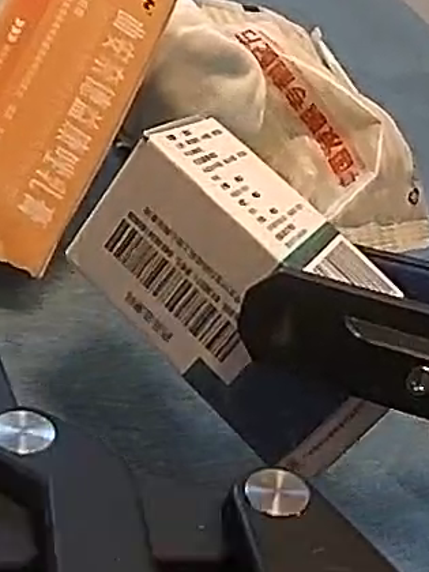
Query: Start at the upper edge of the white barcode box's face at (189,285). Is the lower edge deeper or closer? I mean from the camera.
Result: Deeper.
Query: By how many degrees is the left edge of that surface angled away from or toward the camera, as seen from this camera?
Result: Away by 23°.
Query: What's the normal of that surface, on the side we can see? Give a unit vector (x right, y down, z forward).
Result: [-0.34, 0.27, -0.90]
